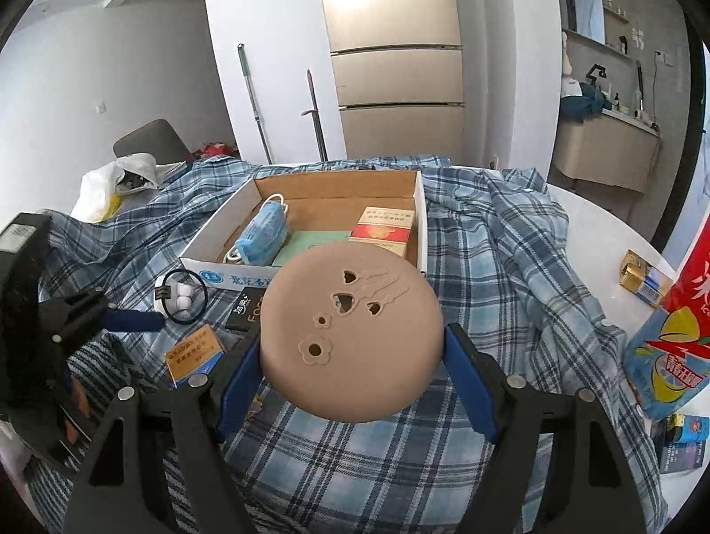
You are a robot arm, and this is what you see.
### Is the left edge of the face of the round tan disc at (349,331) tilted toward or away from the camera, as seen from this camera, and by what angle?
2° toward the camera

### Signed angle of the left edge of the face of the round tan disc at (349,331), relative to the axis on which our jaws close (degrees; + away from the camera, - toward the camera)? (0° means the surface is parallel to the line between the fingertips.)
-3

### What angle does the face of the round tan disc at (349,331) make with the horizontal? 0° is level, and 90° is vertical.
17°

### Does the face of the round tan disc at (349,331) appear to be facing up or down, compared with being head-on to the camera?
up

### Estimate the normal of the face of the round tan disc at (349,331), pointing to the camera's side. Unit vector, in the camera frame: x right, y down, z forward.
x=0.06, y=-0.52, z=-0.85

